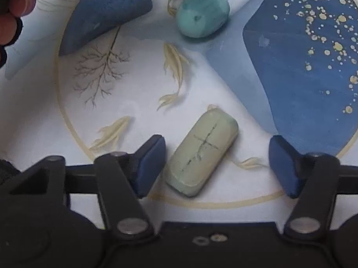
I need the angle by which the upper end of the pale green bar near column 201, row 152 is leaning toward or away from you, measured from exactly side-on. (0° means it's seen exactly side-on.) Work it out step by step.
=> Ends: upper column 228, row 114; lower column 174, row 190
Axis, lower to upper (right, down, forward): (0.59, -0.80, 0.09)
Result: 5 degrees away from me.
